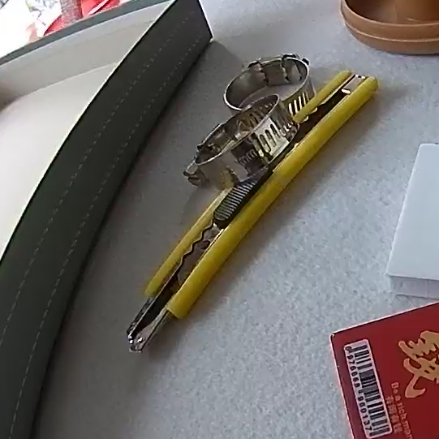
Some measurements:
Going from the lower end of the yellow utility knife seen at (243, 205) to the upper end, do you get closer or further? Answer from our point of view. Further.
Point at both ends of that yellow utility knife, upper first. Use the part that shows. (373, 76) and (130, 349)
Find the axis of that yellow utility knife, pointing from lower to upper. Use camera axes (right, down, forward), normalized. [0.64, -0.72, 0.25]
